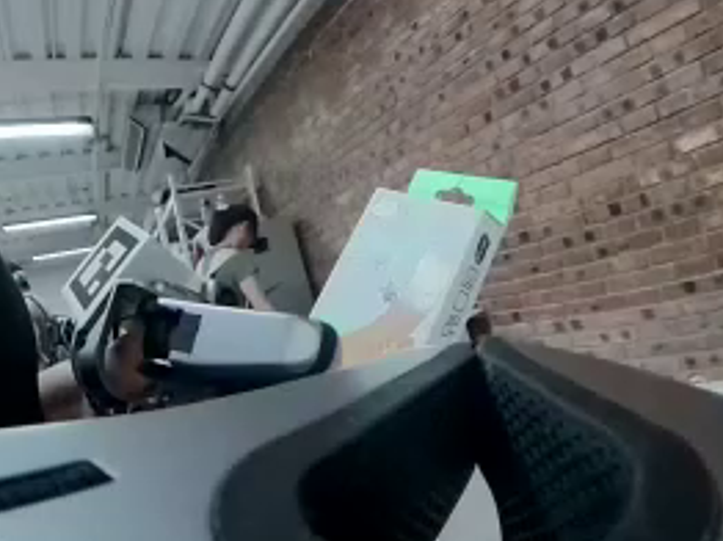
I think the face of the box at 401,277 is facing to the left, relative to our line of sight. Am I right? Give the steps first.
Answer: Normal (right, down, forward): [-0.61, -0.33, -0.72]
Result: yes
